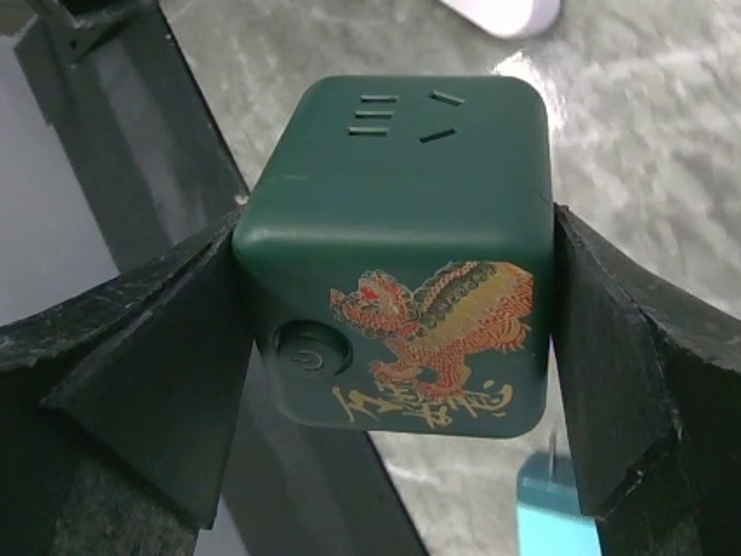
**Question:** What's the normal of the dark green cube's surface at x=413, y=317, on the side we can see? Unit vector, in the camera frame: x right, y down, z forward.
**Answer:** x=-0.16, y=0.69, z=-0.71

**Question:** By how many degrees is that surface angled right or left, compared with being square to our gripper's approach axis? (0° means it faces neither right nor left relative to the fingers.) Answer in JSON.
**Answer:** {"direction": "left", "degrees": 5}

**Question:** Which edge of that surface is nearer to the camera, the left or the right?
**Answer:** the right edge

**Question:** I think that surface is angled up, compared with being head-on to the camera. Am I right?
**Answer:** no

